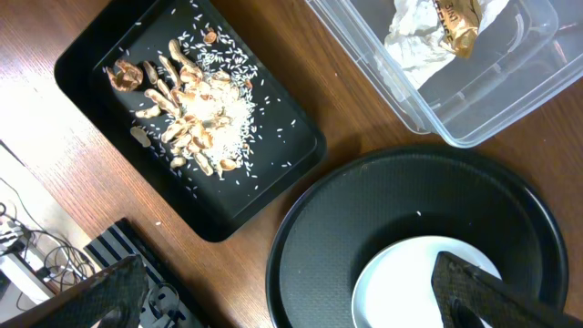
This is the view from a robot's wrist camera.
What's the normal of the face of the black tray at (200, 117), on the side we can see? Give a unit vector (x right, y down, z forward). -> x=-0.06, y=0.19, z=-0.98
